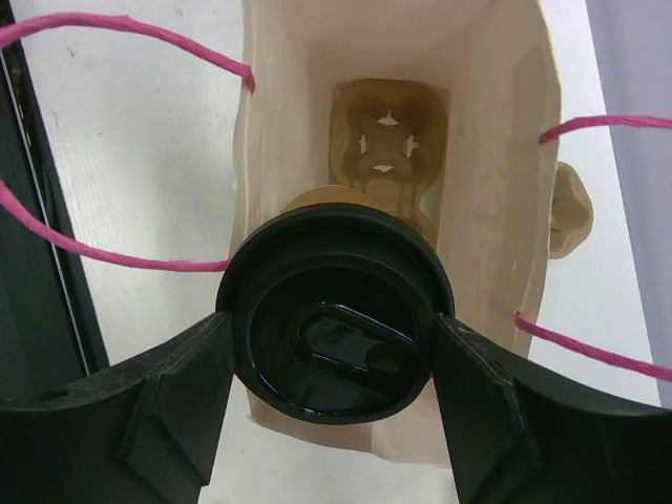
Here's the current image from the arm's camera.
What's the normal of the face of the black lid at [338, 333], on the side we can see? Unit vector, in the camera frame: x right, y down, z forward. [-0.05, 0.29, -0.95]
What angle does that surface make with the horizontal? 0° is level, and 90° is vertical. 29°.
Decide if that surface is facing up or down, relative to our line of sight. Down.
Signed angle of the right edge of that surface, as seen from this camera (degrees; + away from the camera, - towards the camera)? -3
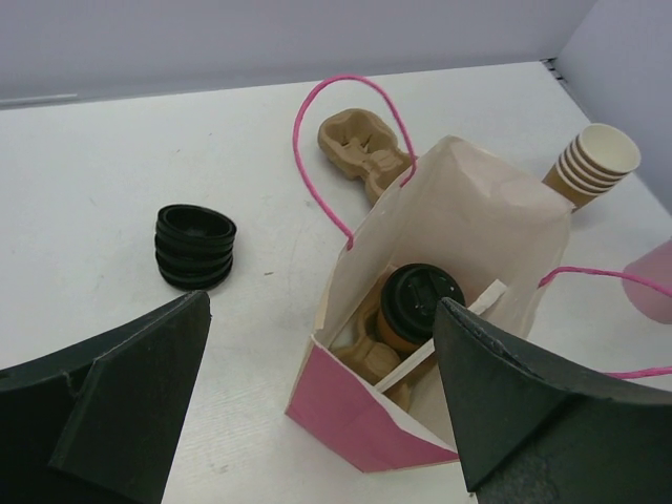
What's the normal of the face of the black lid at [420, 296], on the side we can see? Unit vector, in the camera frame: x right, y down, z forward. [0.13, -0.46, -0.88]
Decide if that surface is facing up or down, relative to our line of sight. Up.
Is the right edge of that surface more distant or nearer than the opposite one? More distant.
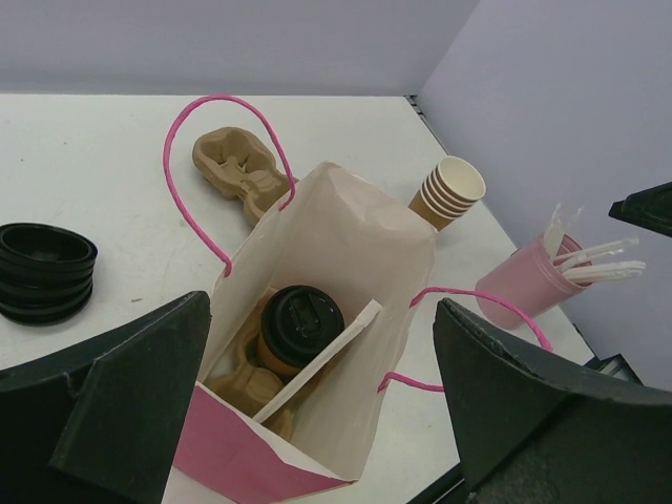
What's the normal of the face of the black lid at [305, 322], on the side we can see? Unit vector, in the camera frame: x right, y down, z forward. [0.38, -0.48, -0.79]
